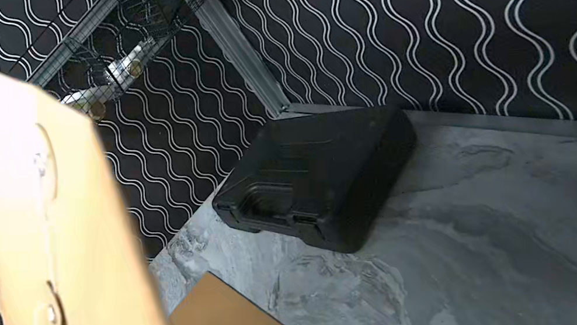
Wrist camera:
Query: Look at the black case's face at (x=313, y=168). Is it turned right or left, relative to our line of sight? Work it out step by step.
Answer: Normal (right, down, forward): (-0.50, -0.68, -0.54)
Result: Left
